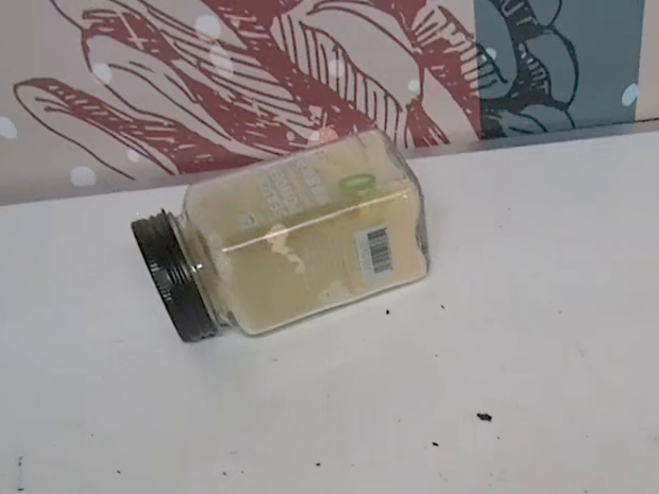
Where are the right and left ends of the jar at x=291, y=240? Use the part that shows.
x=420, y=194 and x=156, y=289
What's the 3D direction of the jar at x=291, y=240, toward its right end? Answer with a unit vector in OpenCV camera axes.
[0.93, -0.34, 0.16]
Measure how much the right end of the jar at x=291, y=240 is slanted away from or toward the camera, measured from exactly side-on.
Away by 7 degrees
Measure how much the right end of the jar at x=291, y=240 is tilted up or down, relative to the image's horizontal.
Up by 20 degrees
